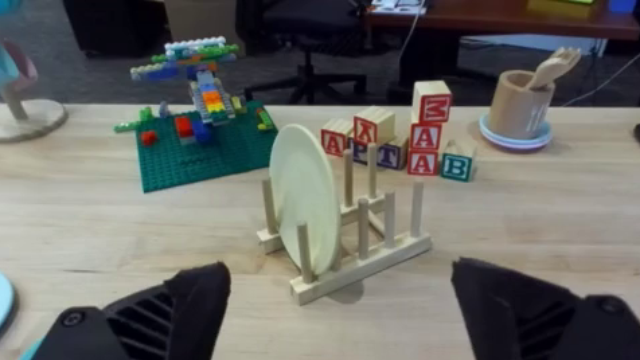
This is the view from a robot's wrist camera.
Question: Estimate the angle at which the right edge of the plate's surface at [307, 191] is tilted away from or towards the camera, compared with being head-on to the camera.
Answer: Towards the camera by 63 degrees

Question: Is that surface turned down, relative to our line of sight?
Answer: Yes

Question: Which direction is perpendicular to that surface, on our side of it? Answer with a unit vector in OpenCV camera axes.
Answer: (-0.87, 0.16, -0.48)

